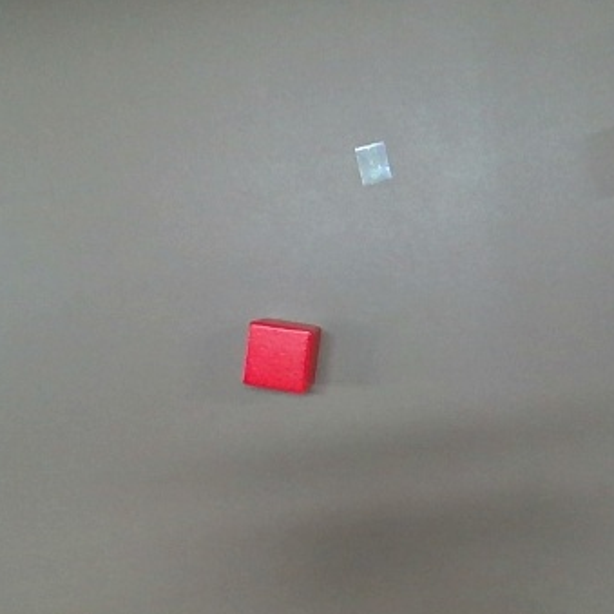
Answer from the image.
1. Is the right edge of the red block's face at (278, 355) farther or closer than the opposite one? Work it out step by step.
Normal (right, down, forward): (-0.18, 0.06, -0.98)
Result: closer
